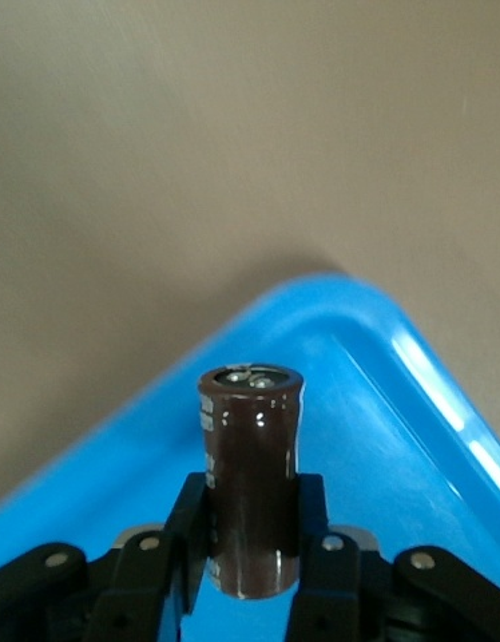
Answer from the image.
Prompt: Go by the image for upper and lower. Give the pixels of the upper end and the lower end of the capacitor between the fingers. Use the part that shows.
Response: (244, 364) and (260, 599)

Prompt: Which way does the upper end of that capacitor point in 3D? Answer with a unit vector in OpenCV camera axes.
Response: x=-0.06, y=-0.98, z=-0.19

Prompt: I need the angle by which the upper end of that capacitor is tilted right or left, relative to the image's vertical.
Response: 4 deg left

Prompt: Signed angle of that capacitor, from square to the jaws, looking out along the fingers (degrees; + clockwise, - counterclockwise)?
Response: -2

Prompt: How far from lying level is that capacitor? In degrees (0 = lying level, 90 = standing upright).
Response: 5 deg

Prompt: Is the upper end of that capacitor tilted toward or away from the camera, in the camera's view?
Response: toward

